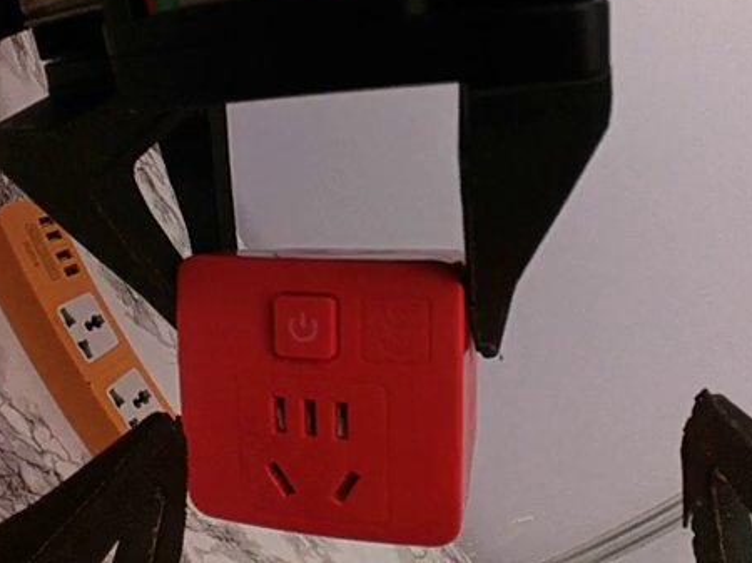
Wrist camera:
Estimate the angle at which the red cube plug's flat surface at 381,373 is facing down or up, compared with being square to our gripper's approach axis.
34 degrees up
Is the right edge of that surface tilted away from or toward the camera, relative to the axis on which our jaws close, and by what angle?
4 degrees toward
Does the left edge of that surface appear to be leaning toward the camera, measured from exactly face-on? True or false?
False
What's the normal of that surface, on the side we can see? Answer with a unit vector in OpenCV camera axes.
[-0.15, 0.07, -0.99]
